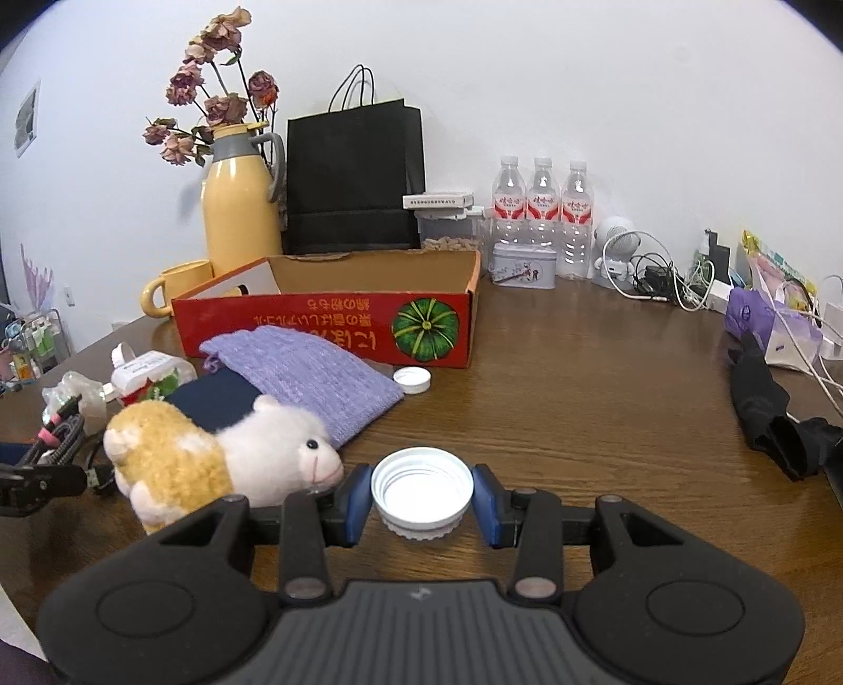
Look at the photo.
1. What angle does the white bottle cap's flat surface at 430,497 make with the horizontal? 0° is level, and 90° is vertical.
8 deg.
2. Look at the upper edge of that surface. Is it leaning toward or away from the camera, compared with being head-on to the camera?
Away.
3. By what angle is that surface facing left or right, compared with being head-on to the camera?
4 deg left.
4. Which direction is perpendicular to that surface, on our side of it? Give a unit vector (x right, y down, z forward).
(-0.08, -0.87, -0.50)
